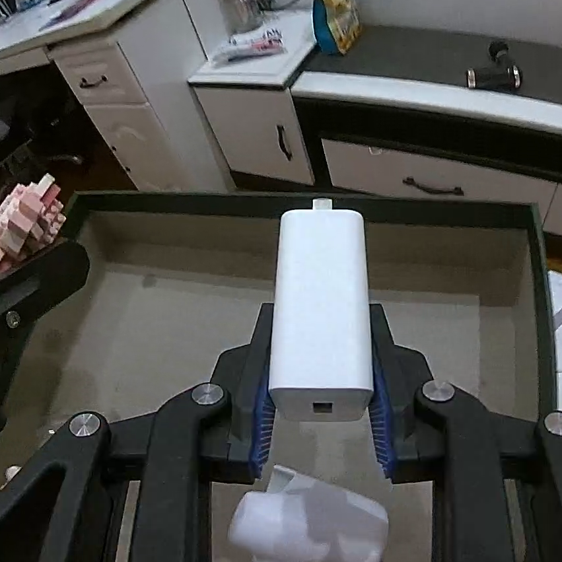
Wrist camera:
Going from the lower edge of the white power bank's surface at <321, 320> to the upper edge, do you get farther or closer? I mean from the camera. Farther.
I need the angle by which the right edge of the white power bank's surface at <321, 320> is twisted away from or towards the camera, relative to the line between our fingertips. 3° towards.
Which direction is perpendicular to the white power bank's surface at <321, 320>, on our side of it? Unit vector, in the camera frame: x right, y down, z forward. x=-0.12, y=-0.54, z=-0.83
